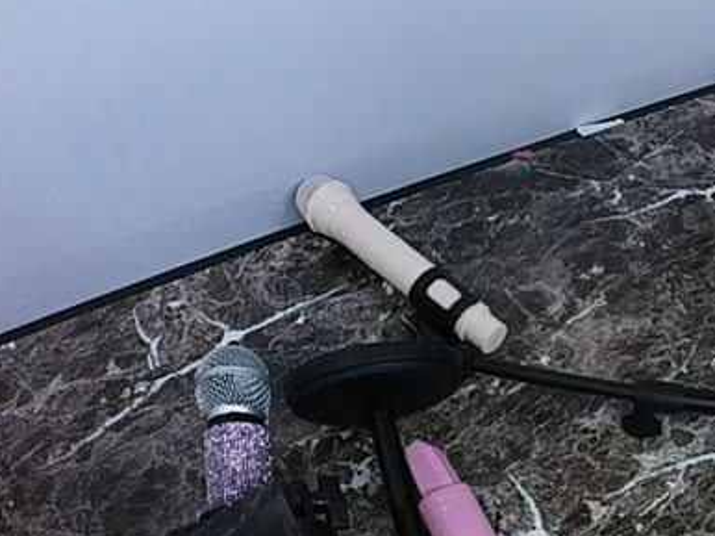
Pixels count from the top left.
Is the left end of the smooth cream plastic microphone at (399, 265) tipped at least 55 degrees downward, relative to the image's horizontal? No.
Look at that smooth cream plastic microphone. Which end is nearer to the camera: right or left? The right end.
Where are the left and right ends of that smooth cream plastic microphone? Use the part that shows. (301, 183) and (500, 344)
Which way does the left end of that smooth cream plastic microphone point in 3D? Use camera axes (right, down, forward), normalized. (-0.59, -0.51, 0.62)
